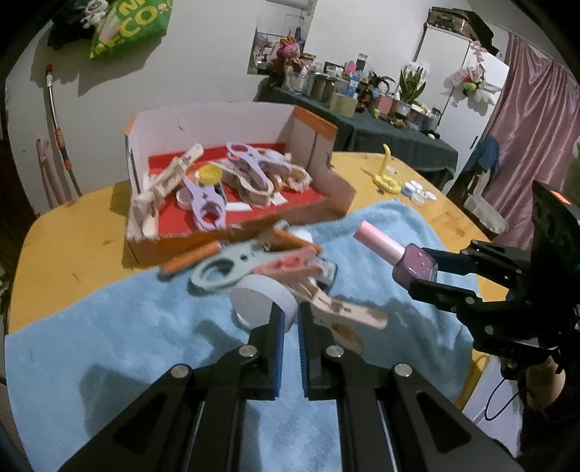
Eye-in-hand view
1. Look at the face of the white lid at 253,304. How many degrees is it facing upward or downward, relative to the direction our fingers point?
13° downward
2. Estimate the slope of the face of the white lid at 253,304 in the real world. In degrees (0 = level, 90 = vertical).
76°
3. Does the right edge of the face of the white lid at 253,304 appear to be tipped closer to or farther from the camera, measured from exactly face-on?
Closer to the camera
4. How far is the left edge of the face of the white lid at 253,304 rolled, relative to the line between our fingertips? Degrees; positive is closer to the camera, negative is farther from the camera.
-23
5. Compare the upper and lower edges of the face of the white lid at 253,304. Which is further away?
The lower edge
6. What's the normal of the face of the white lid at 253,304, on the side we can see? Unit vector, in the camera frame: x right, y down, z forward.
[-0.38, 0.37, -0.85]
